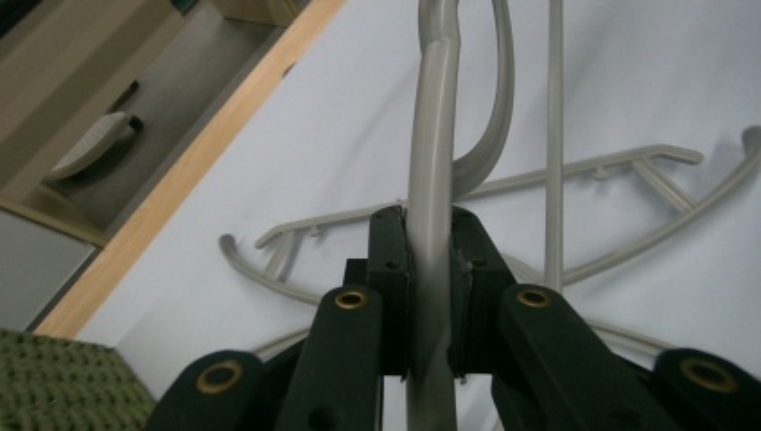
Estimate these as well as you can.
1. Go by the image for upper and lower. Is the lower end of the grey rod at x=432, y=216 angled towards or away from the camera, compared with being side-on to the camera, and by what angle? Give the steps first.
Ends: lower x=428, y=430; upper x=435, y=1
Axis, upper to lower (right, down, forward): x=-0.04, y=0.98, z=-0.21
Result: 16° towards
